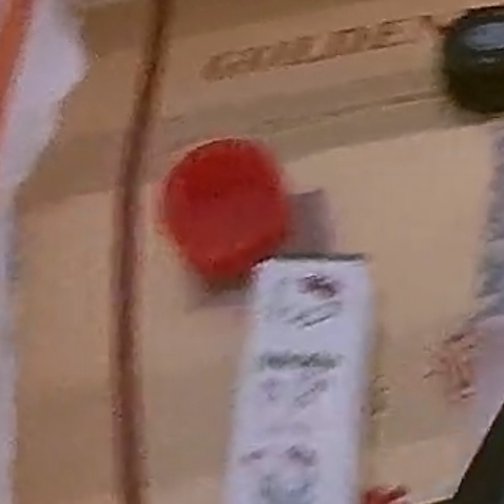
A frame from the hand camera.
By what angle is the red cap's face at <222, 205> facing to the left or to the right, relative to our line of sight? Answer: 16 degrees left
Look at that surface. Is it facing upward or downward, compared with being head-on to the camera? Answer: up
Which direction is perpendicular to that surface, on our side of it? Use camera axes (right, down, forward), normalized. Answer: [-0.23, -0.40, -0.89]
